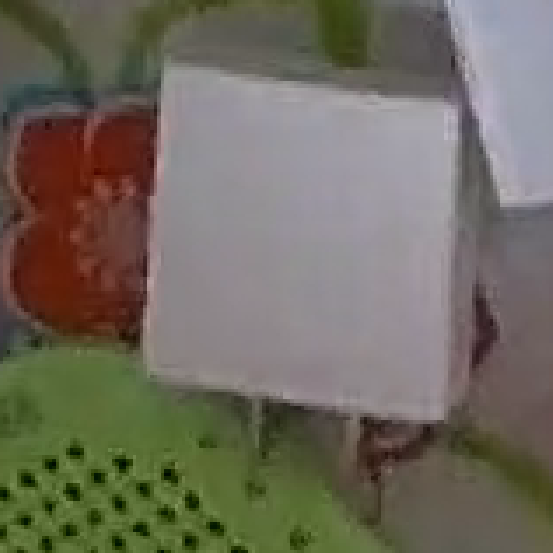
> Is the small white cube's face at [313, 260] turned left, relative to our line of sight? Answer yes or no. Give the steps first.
Normal (right, down, forward): [-0.26, 0.22, -0.94]
Result: Yes
